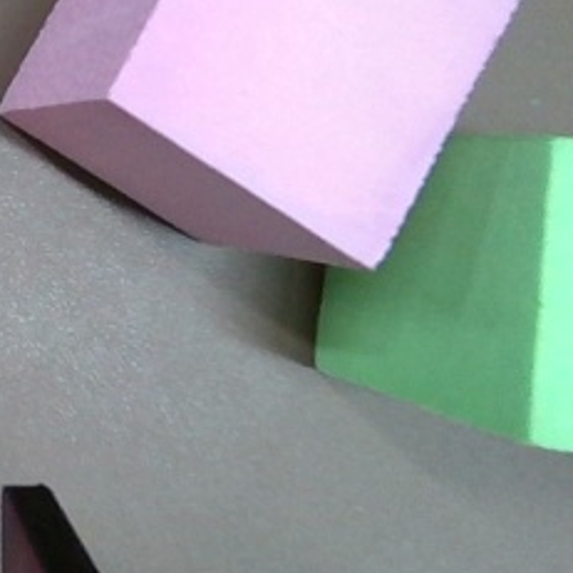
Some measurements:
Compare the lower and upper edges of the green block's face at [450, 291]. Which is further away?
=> the upper edge
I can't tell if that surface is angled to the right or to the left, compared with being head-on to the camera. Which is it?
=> to the left
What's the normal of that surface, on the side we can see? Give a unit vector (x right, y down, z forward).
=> (-0.81, -0.10, -0.57)
